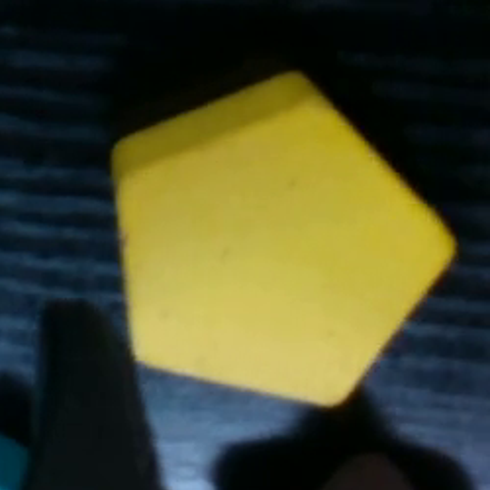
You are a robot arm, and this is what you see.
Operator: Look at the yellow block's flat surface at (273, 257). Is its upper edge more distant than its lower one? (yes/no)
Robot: no
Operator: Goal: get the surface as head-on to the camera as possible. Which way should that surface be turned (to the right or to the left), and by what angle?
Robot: turn it left by 10°
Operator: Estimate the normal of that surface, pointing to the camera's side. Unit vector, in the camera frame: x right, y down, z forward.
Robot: x=0.14, y=0.39, z=-0.91
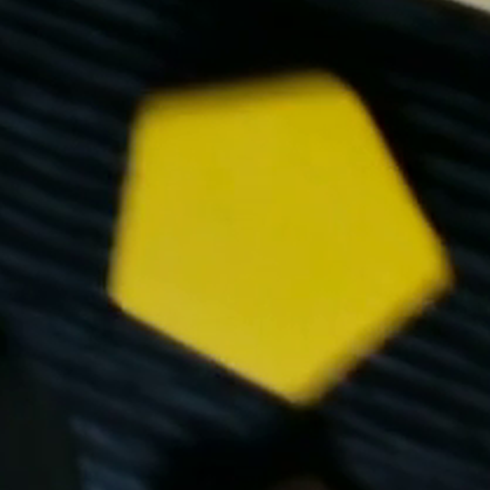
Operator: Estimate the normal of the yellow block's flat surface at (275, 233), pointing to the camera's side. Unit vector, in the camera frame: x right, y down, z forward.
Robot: x=0.02, y=0.28, z=-0.96
